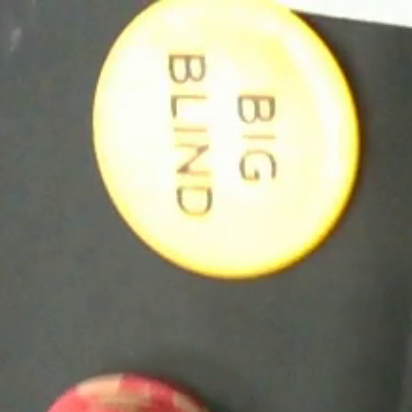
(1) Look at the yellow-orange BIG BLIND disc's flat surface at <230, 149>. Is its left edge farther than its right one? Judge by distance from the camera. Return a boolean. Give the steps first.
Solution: Normal (right, down, forward): [-0.30, 0.03, -0.95]
Result: true
